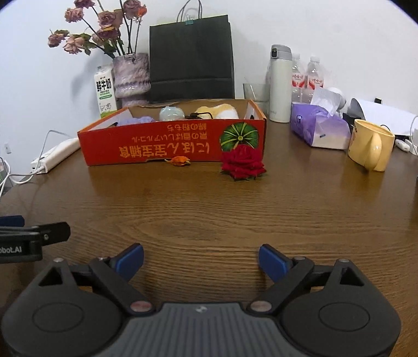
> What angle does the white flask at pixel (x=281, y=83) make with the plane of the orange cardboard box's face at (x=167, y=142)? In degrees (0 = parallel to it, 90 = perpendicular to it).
1°
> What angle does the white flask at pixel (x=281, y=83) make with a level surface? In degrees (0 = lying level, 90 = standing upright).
89°
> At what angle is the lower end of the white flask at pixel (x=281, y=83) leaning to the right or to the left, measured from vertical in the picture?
1° left
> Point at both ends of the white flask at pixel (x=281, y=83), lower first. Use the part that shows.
(x=279, y=122) and (x=281, y=44)
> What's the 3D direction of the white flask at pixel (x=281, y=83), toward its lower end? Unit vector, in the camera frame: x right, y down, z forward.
(0.05, 0.85, 0.52)
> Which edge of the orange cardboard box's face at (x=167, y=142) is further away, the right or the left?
left
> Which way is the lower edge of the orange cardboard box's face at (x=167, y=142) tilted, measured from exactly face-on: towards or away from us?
away
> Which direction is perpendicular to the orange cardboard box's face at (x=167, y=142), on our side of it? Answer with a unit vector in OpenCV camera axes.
(-0.08, 0.54, -0.84)
